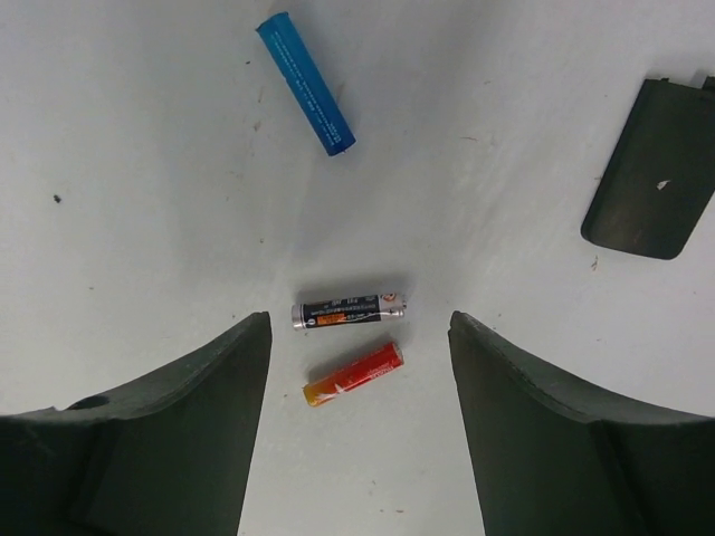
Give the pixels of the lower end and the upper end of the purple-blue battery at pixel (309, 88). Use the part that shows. (345, 149) and (268, 19)
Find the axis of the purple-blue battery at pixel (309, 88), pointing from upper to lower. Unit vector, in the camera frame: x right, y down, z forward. [0.51, 0.79, 0.34]
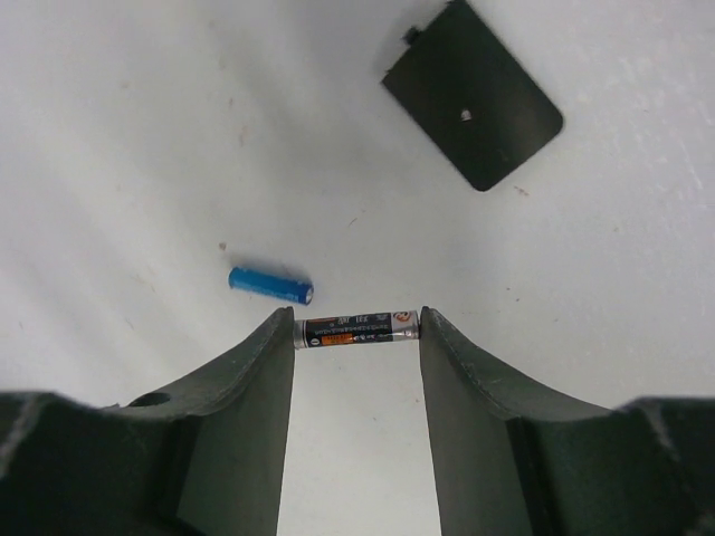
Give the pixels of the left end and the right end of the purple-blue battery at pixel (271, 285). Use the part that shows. (229, 275) and (312, 294)
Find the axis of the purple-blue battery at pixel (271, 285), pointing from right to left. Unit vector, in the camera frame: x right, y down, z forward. [-0.93, -0.19, 0.31]
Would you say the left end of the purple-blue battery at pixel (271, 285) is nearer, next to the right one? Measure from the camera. No
